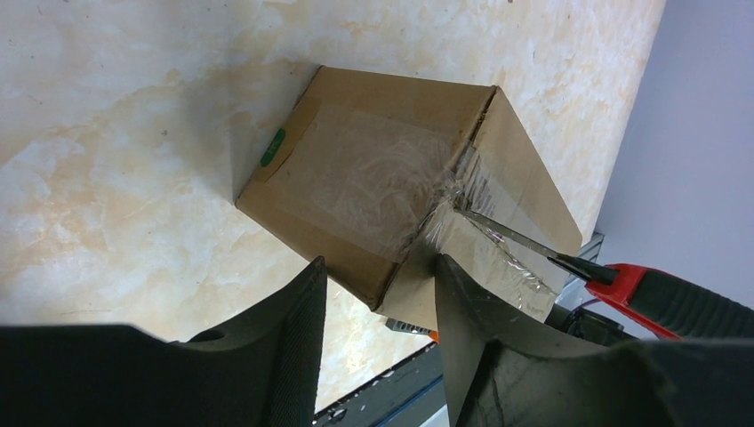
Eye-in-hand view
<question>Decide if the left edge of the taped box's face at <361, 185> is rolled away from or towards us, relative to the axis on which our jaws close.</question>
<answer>away</answer>
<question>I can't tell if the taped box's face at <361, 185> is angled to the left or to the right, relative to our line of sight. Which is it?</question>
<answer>left</answer>
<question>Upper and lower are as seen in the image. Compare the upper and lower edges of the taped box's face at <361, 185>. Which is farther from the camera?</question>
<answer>upper</answer>
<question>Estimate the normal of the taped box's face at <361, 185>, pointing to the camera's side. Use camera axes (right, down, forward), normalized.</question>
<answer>(-0.57, -0.39, -0.72)</answer>
